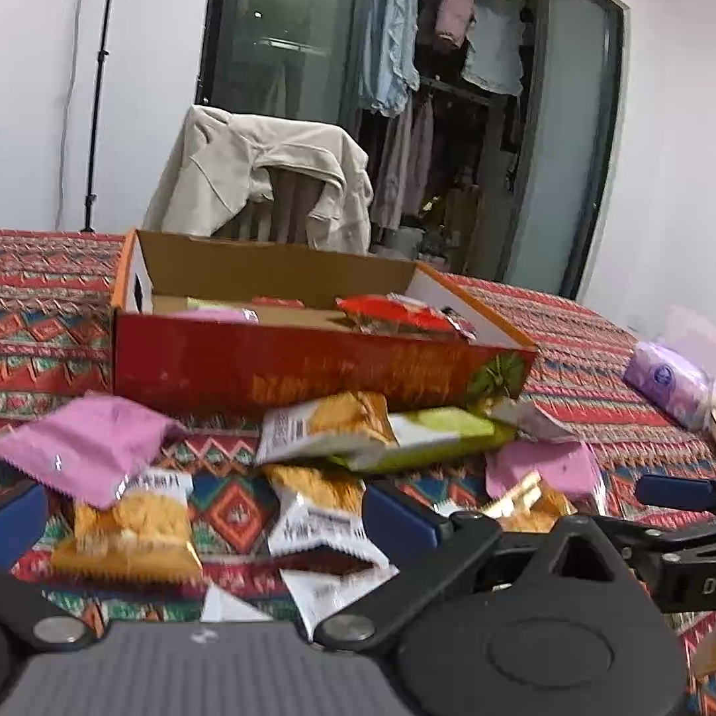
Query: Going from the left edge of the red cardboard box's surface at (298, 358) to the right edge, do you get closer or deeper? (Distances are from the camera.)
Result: Deeper
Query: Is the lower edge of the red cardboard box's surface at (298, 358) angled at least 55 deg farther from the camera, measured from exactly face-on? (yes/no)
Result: No
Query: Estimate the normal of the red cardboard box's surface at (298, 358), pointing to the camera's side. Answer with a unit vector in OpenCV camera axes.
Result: [0.34, 0.49, -0.80]
